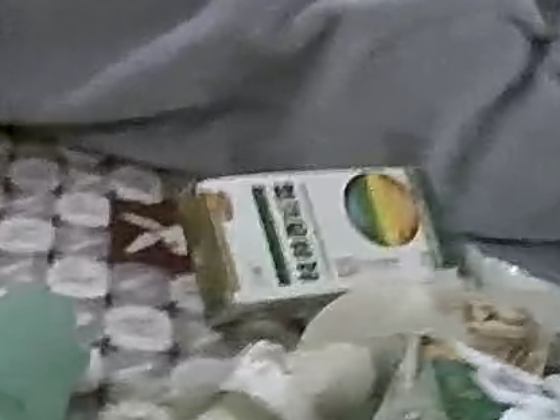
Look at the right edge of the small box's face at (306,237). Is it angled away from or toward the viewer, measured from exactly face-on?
away
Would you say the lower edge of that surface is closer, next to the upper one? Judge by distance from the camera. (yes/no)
yes
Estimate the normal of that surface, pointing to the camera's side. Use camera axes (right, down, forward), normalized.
x=0.39, y=-0.40, z=-0.83
